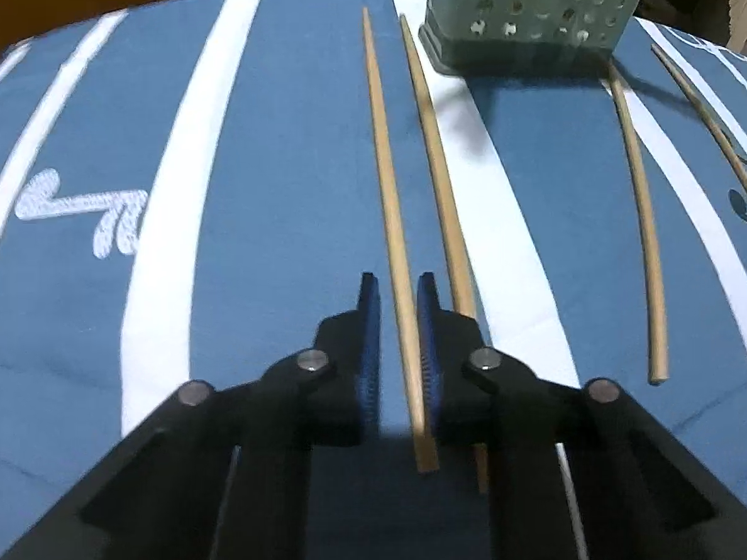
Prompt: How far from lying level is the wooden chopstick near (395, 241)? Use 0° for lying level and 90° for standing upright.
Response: 0°

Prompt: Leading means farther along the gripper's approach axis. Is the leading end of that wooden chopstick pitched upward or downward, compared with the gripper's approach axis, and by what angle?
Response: 38° up

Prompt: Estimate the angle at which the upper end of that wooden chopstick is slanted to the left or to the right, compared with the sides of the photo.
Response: 8° left

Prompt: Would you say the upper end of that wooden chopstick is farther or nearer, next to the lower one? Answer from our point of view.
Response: farther

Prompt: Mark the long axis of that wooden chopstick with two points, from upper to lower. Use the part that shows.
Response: (364, 7) and (427, 472)

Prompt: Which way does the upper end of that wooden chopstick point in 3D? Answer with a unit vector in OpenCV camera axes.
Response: x=-0.09, y=-0.91, z=0.41

